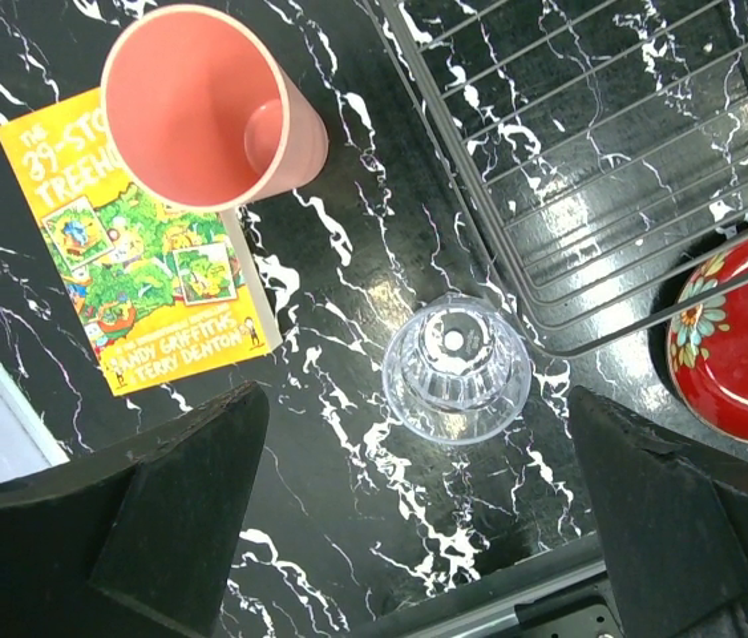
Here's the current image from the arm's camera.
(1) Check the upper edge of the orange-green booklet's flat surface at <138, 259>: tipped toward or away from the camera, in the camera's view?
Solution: Toward
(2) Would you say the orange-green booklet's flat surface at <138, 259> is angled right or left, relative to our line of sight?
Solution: Left
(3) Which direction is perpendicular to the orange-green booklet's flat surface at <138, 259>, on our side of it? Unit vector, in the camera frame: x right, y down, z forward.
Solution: (-0.17, 0.22, -0.96)
